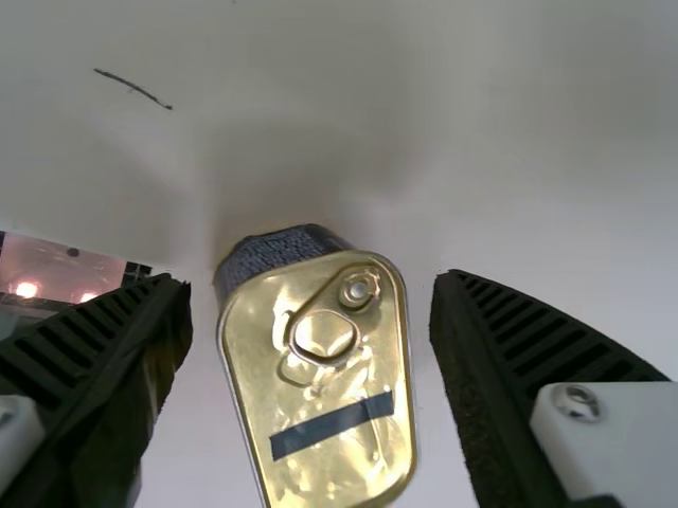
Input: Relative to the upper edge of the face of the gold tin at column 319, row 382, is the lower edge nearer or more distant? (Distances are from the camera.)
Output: more distant
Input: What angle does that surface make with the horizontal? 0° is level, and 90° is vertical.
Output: 11°
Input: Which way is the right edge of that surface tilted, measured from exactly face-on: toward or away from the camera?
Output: away
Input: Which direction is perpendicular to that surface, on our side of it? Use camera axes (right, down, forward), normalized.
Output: x=0.23, y=0.17, z=-0.96
